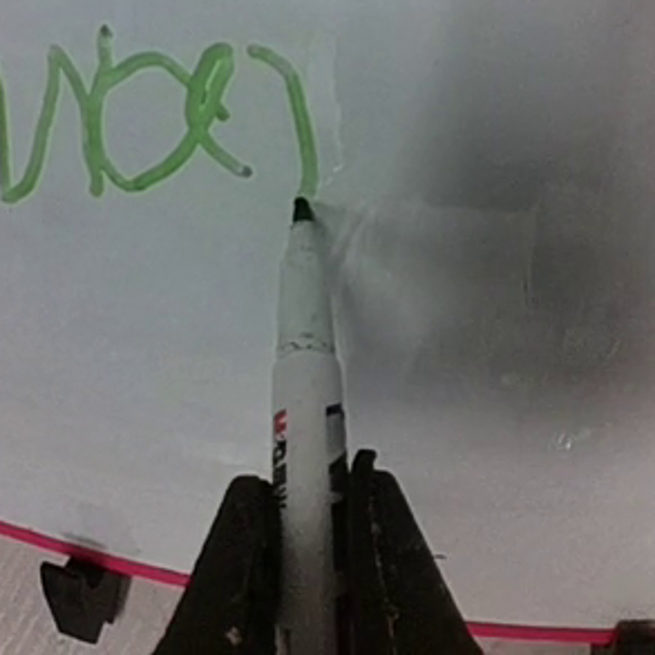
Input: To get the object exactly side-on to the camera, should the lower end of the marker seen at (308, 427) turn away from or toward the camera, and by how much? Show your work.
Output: Ends: lower (316, 654); upper (300, 199)
Axis, upper to lower (right, down, forward): (0.05, 0.70, -0.71)
Result: turn it 42 degrees away from the camera
